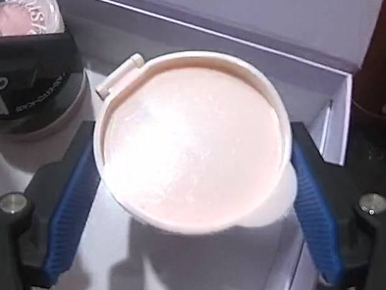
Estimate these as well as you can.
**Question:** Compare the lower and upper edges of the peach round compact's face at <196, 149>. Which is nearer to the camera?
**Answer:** the lower edge

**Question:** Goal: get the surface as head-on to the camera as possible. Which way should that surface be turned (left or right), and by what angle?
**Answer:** turn it 1 deg left

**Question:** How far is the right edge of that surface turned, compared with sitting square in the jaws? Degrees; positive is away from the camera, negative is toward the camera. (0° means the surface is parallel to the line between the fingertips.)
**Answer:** 0

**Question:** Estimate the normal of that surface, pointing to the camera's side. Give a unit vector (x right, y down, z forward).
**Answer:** (0.00, -0.34, -0.94)

